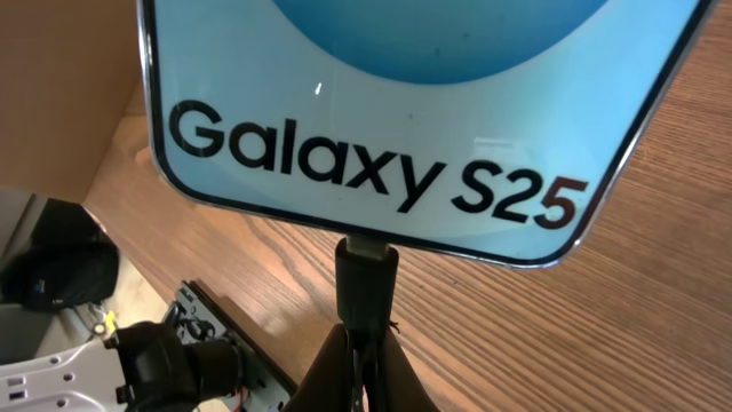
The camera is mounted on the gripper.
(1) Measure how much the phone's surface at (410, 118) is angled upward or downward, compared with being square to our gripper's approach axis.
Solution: 0 degrees.
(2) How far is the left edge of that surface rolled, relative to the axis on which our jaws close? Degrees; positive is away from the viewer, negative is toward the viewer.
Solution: 4
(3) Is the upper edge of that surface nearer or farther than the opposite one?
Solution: Nearer.
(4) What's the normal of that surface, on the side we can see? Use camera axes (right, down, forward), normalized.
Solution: (-0.07, 0.42, -0.91)
